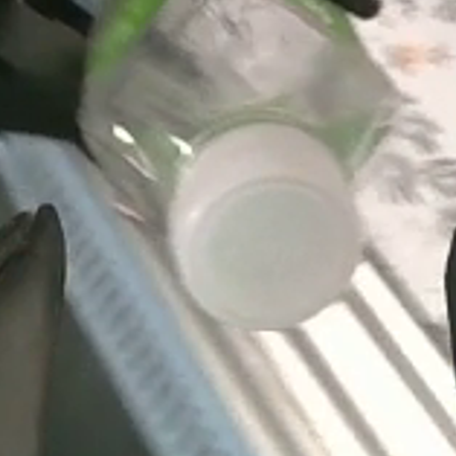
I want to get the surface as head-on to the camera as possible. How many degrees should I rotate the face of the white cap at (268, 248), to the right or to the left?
Turn it left by 6°.
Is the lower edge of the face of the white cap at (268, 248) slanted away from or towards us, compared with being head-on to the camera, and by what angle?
Away by 26°.
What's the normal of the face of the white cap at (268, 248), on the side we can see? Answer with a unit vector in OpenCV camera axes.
x=0.06, y=0.41, z=-0.91
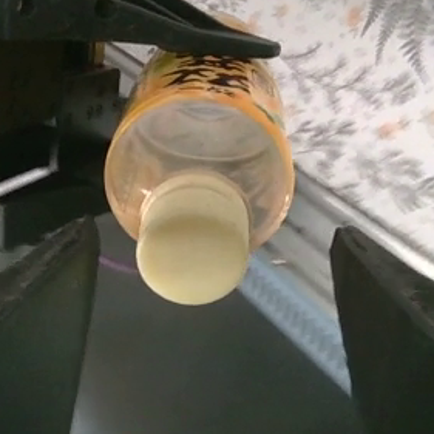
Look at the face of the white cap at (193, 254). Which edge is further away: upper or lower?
Lower.
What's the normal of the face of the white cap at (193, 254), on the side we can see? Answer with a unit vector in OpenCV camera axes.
x=0.00, y=0.33, z=-0.94
